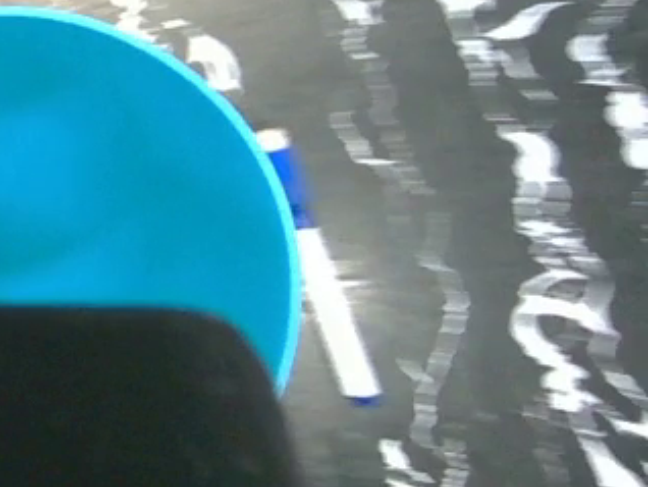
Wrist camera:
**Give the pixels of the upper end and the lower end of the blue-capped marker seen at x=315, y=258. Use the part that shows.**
x=272, y=124 and x=362, y=405

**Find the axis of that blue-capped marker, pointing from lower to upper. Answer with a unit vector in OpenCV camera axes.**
(-0.23, -0.94, -0.27)

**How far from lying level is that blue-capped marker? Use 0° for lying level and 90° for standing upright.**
3 deg.

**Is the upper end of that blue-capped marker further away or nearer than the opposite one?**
Nearer.

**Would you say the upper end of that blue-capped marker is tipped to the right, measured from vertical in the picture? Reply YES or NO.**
NO

